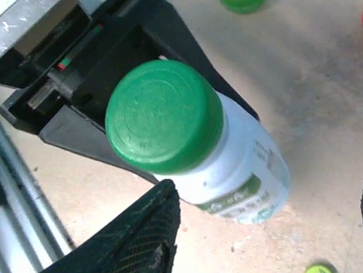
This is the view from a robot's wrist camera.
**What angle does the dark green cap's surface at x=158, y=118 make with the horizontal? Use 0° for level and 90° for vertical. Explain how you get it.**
Normal (right, down, forward): x=-0.35, y=-0.16, z=-0.92
Up: x=-0.34, y=-0.26, z=-0.90
Result: 6°

